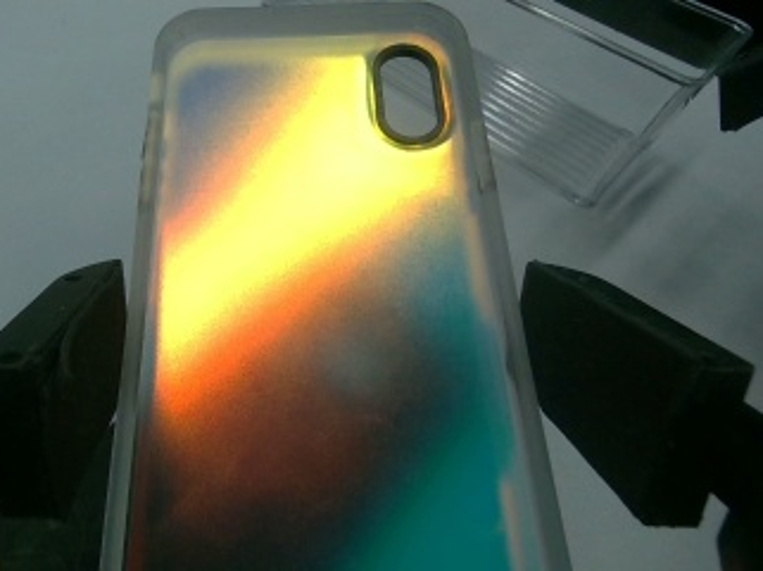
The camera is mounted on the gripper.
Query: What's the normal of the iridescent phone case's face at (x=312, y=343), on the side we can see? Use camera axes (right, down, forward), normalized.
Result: (0.15, -0.37, -0.92)
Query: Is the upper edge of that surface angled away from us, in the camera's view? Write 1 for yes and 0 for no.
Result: 1
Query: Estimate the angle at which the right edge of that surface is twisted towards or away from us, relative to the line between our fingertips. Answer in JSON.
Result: {"direction": "towards", "degrees": 3}
